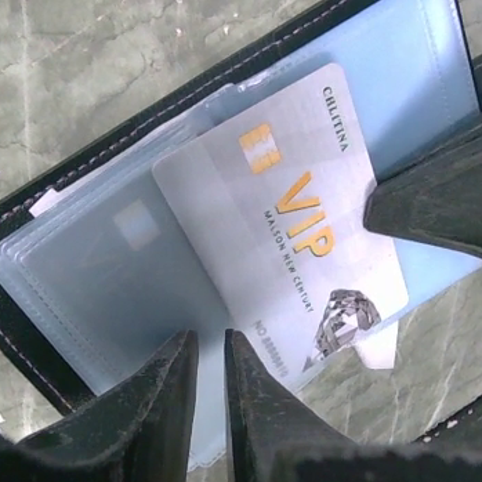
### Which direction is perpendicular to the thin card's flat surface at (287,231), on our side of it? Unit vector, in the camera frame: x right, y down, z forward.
x=0.38, y=0.30, z=-0.88

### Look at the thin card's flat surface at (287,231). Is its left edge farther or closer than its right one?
Closer.

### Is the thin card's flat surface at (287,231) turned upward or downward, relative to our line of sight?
Down.

